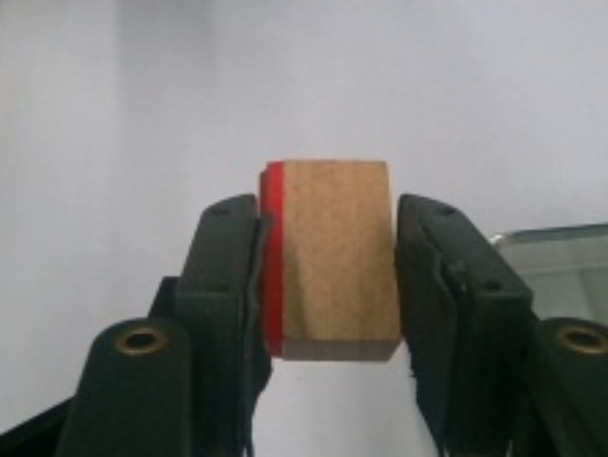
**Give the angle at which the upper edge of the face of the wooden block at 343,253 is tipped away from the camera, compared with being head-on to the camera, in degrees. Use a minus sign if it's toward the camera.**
23

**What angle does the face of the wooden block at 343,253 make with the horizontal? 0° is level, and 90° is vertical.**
5 deg

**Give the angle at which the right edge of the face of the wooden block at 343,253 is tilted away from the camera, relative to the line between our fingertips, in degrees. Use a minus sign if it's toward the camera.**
4

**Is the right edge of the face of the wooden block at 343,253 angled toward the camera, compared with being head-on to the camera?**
nope

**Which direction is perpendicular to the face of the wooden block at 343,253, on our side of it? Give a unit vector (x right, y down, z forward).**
(0.11, -0.43, -0.90)

